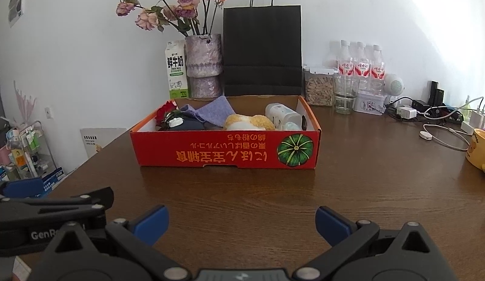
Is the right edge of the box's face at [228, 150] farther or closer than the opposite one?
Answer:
closer
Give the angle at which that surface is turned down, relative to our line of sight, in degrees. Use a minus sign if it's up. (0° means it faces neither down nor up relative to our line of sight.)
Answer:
31
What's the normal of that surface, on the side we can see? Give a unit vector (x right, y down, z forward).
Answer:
(-0.10, 0.46, -0.88)
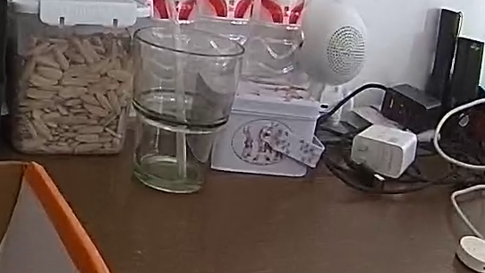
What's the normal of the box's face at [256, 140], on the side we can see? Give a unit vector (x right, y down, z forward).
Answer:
(0.33, 0.28, -0.90)
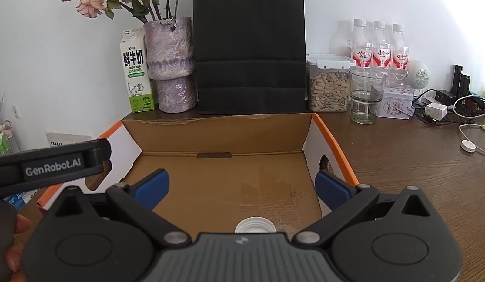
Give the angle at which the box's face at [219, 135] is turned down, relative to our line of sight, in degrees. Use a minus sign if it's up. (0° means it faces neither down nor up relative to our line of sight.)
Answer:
29
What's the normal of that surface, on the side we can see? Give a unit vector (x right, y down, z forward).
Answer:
(-0.05, 0.50, -0.87)
